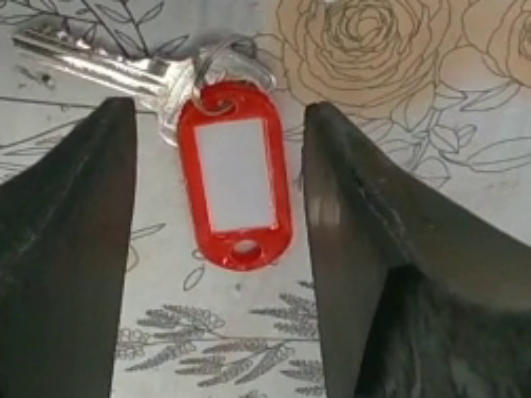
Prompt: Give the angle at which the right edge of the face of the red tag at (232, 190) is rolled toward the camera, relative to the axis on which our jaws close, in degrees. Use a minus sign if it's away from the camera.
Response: -6

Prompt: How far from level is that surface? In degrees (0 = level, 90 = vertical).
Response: 3 degrees

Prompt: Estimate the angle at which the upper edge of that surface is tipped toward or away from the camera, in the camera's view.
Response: 38 degrees toward the camera

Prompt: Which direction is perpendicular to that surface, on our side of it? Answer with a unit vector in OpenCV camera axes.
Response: x=0.14, y=0.62, z=-0.77

